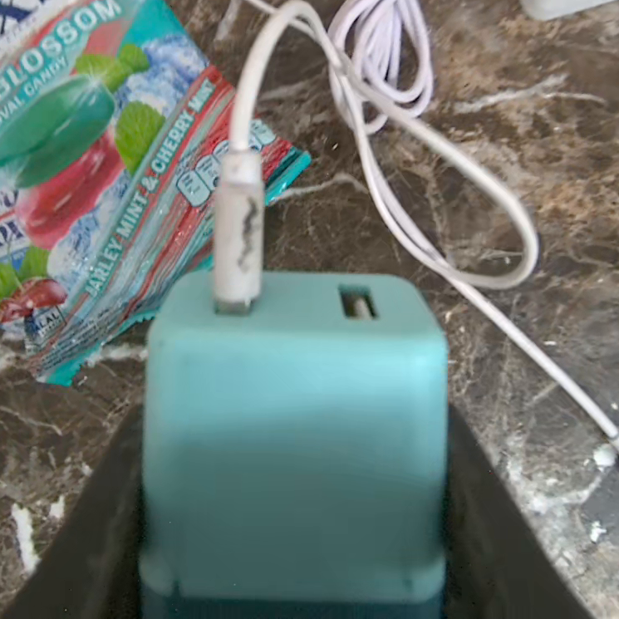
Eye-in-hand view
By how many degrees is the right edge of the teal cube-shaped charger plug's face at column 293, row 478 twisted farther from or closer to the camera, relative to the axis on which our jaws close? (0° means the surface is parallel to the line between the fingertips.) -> Closer by 2°
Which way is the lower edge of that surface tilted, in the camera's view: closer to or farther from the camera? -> Farther
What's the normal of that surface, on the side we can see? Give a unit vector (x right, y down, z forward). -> (0.01, 0.29, -0.96)
